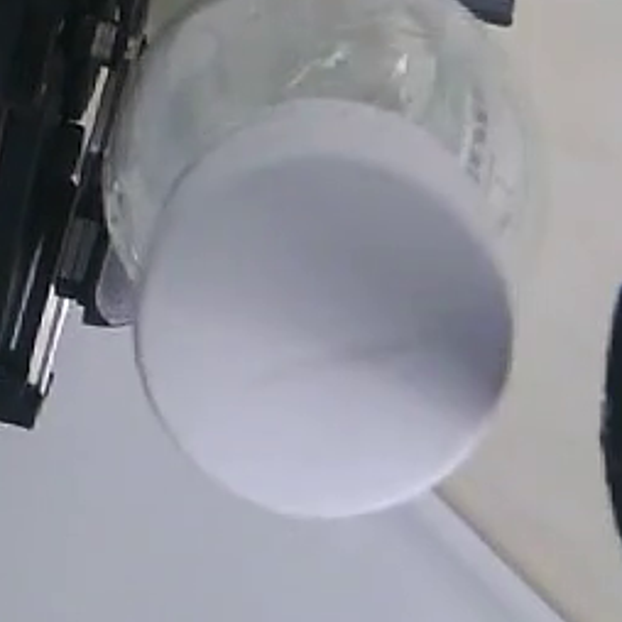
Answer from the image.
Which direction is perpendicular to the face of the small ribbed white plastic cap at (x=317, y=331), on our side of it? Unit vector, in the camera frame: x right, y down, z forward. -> (-0.09, 0.15, -0.98)
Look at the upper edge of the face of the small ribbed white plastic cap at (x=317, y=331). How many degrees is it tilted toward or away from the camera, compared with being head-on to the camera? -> toward by 10°
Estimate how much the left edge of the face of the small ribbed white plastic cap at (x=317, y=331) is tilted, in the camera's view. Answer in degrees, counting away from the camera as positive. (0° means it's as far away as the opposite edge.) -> 5
